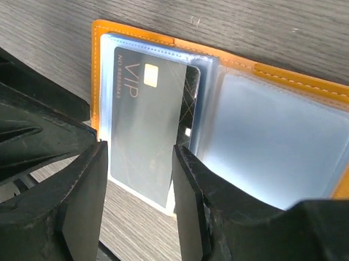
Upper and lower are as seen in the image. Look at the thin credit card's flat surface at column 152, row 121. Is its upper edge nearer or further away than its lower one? Nearer.
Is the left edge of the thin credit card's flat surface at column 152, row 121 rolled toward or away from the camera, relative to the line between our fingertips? Away.
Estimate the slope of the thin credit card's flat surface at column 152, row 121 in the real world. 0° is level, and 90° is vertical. 2 deg.
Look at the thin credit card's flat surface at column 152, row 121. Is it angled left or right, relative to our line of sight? Left.
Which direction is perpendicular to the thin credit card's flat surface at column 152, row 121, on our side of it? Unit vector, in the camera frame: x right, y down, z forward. (-0.56, 0.31, -0.77)
